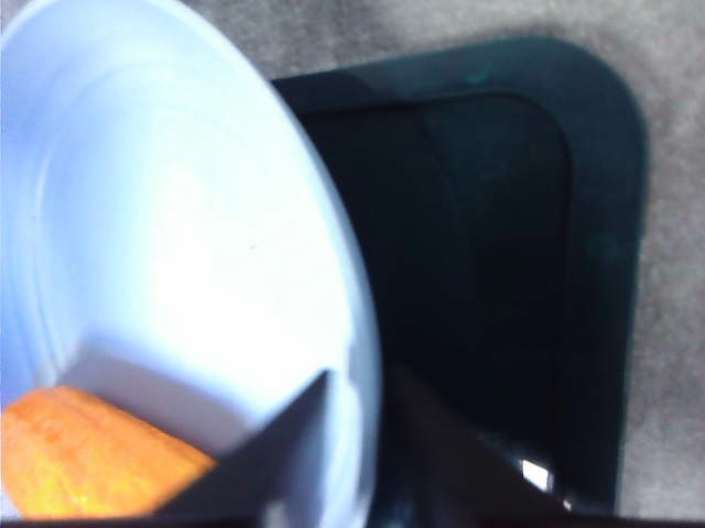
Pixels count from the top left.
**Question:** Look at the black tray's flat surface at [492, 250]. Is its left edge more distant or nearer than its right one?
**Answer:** more distant

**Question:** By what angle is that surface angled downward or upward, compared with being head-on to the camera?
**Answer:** 6° downward

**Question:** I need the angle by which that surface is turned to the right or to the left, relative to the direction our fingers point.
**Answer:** 35° to the left

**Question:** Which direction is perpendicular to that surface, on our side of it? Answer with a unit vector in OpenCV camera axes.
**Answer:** x=-0.57, y=0.13, z=-0.81

